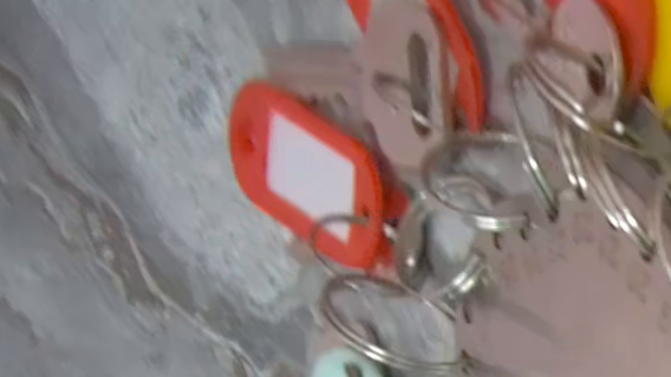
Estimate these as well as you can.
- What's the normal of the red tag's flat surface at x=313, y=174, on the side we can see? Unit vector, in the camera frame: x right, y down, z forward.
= x=-0.85, y=-0.12, z=-0.51
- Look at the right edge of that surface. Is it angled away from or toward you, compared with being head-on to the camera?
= toward
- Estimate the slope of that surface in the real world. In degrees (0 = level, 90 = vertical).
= 2°
